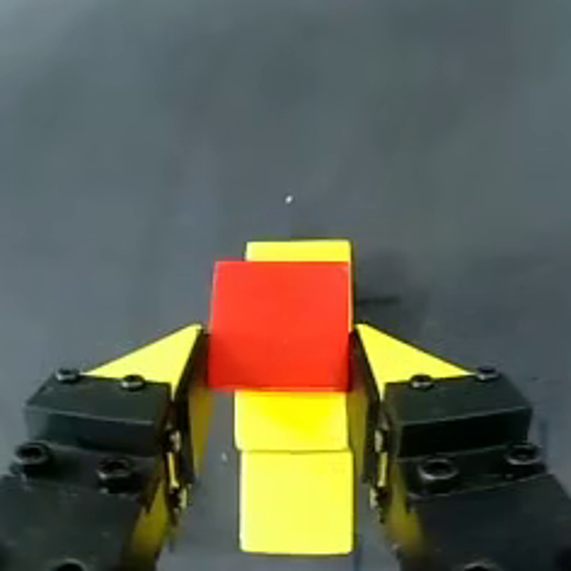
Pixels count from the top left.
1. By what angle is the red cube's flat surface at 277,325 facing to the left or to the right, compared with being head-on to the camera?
5° to the left
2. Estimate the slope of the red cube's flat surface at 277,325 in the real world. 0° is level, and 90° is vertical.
3°
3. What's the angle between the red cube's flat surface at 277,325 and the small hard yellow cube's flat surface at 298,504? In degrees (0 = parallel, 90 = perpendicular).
4°
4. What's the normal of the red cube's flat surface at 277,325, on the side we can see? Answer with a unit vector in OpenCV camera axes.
x=-0.07, y=-0.18, z=-0.98
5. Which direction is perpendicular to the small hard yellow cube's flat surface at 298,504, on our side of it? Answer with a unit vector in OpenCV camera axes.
x=-0.12, y=-0.22, z=-0.97
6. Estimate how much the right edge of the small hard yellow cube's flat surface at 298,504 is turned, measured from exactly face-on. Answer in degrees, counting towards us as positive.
5
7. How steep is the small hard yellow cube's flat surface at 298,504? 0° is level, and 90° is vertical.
1°
